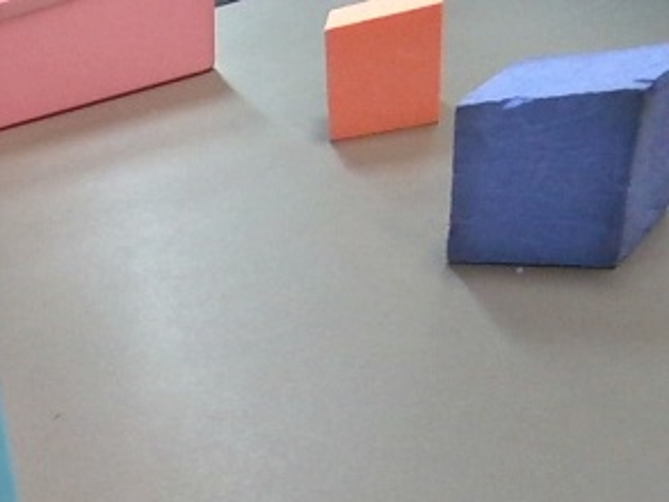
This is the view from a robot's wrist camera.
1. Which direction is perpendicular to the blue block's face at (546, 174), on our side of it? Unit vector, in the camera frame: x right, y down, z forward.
x=-0.39, y=0.35, z=-0.85
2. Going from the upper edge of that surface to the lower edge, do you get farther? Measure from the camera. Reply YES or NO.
YES
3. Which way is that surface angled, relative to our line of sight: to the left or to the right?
left
